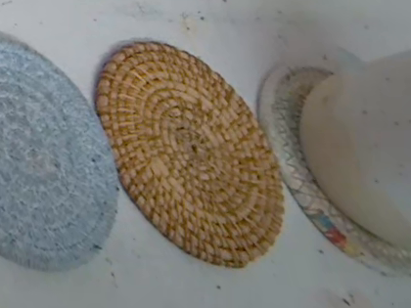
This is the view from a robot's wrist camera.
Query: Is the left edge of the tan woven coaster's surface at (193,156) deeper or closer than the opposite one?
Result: Closer.
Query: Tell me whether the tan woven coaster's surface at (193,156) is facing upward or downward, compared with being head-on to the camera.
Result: Up.
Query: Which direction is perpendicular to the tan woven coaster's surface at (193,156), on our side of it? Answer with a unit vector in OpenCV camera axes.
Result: (0.73, -0.27, -0.63)
